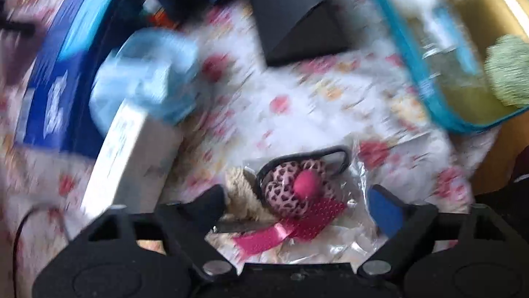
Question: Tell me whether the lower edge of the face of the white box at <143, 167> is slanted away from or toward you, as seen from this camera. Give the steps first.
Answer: Normal (right, down, forward): [0.89, 0.35, -0.30]
Result: Away.

